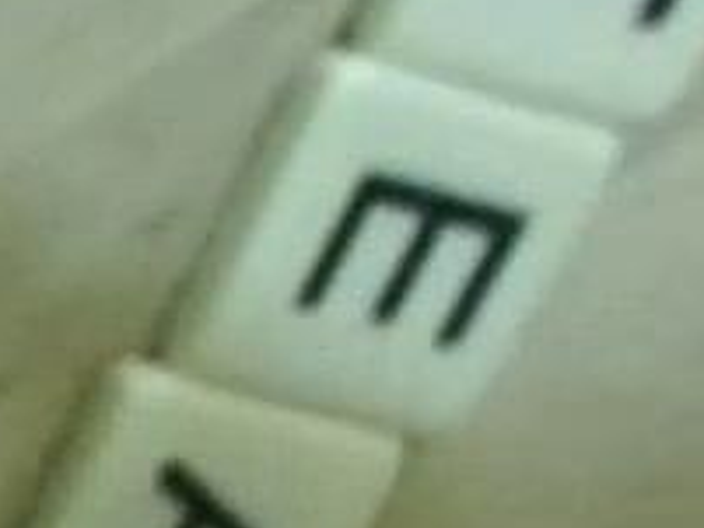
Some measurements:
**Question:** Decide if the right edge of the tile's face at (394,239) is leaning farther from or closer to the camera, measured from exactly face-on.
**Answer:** farther from the camera

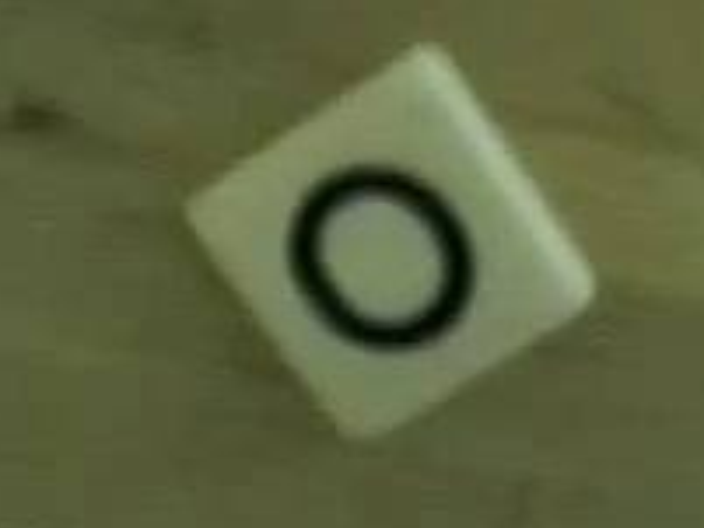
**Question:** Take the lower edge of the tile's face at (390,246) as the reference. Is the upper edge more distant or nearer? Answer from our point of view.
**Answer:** nearer

